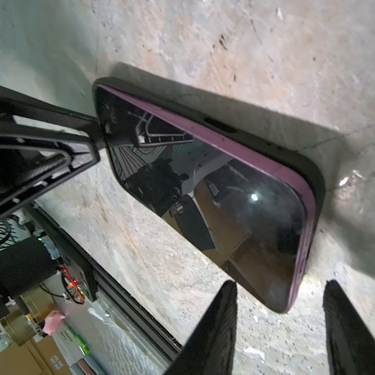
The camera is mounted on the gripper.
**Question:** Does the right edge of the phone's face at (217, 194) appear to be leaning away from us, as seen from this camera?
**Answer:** No

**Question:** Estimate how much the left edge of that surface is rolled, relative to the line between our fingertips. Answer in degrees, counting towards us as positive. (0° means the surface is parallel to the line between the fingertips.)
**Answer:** -33

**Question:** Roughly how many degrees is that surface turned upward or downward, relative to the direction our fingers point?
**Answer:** Up by 2°

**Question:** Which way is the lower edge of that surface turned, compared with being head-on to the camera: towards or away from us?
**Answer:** Away

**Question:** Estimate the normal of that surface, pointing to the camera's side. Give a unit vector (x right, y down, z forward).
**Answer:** (-0.76, 0.43, -0.49)

